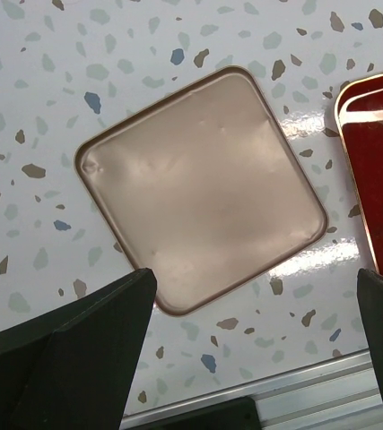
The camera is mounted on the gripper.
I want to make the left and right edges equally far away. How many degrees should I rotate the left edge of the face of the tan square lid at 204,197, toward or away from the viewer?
Turn it toward the viewer by 6°
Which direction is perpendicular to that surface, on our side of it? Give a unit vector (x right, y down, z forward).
[-0.14, 0.05, -0.99]
